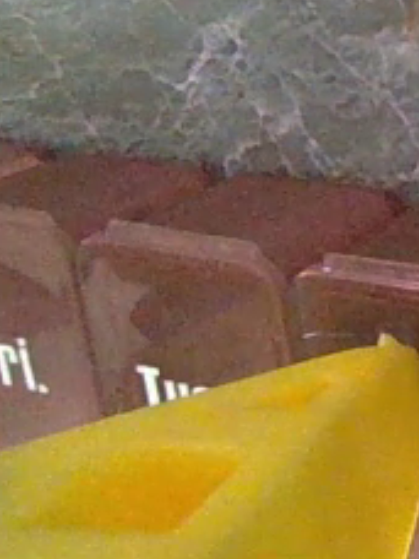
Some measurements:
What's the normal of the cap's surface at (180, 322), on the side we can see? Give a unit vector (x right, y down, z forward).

x=-0.69, y=0.39, z=-0.61

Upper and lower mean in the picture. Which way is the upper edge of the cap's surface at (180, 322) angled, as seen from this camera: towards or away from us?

Towards.

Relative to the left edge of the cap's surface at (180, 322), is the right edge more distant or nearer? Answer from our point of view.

Nearer.

